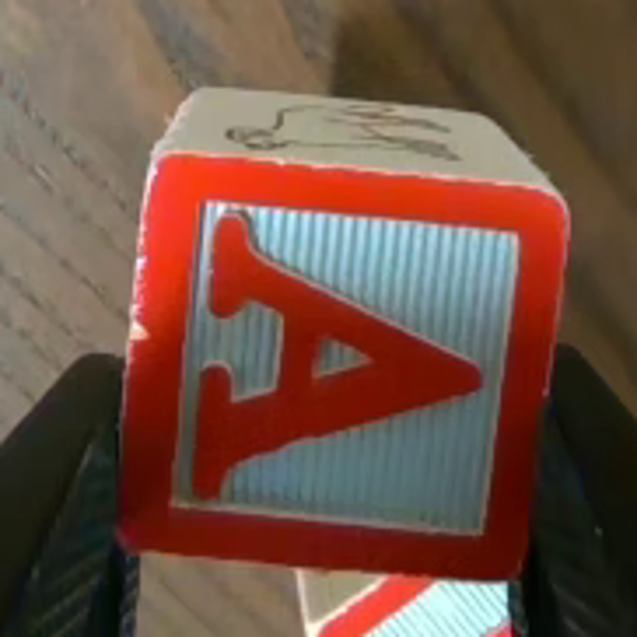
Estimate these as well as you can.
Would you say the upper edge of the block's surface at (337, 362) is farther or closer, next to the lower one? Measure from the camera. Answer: Closer
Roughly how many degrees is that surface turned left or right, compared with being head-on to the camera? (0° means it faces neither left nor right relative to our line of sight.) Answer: 1° left
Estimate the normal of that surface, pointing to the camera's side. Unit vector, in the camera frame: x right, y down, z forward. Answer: [-0.04, 0.31, -0.95]
